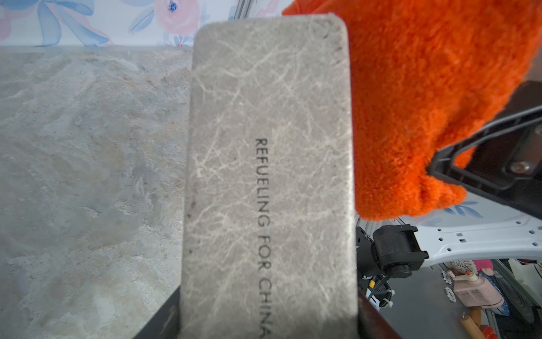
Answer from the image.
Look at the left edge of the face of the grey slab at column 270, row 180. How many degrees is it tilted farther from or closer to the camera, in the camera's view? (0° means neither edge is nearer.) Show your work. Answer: Normal (right, down, forward): [-0.03, -0.09, -1.00]
Result: Farther by 2°
